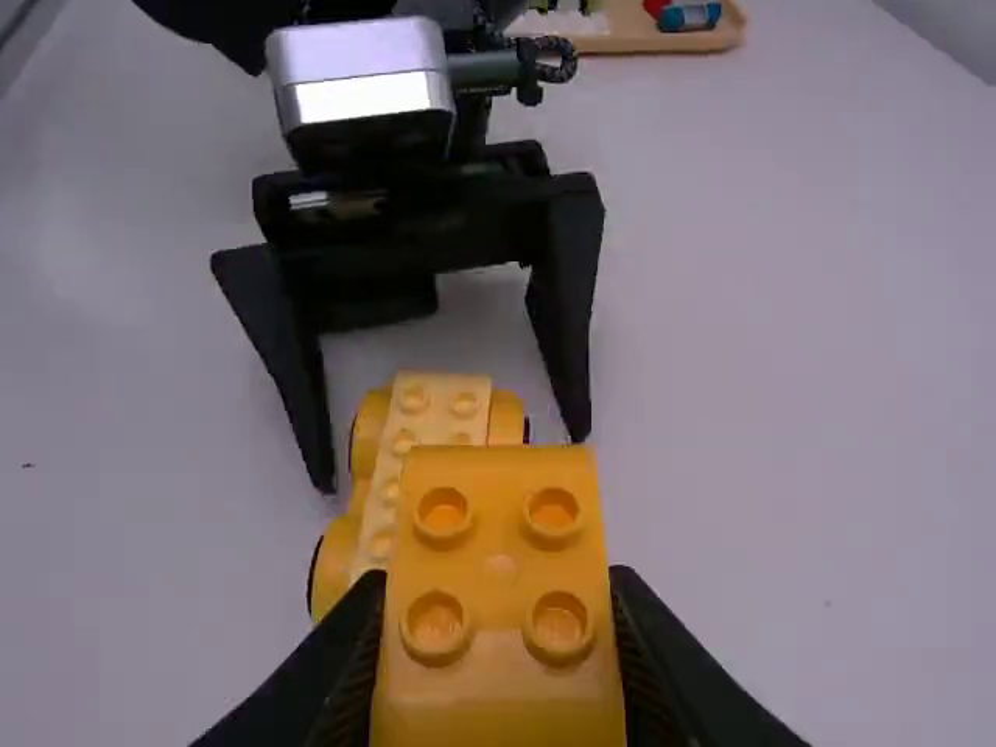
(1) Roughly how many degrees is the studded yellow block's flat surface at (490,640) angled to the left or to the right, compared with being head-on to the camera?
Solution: 1 degree left
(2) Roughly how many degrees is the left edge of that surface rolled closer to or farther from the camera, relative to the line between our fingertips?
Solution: 1 degree closer
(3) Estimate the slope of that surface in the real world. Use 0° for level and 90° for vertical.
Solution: 2 degrees
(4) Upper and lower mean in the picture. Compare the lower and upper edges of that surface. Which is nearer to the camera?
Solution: lower
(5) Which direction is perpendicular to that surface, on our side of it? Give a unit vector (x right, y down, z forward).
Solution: [0.00, -0.63, -0.78]
